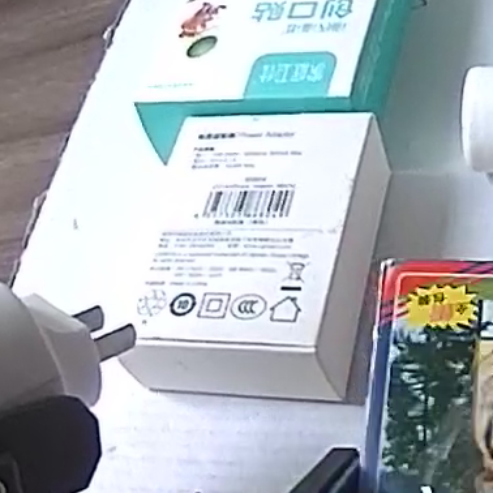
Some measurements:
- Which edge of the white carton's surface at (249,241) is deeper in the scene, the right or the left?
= Left
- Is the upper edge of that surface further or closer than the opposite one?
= Further
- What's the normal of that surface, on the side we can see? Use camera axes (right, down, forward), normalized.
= [-0.31, -0.60, -0.74]
